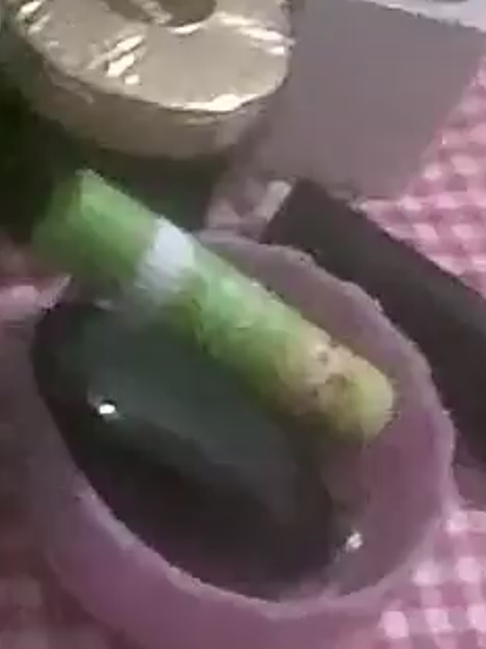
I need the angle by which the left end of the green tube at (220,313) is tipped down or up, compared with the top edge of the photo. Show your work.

Ends: left (51,203); right (385,427)
Result: up by 34°

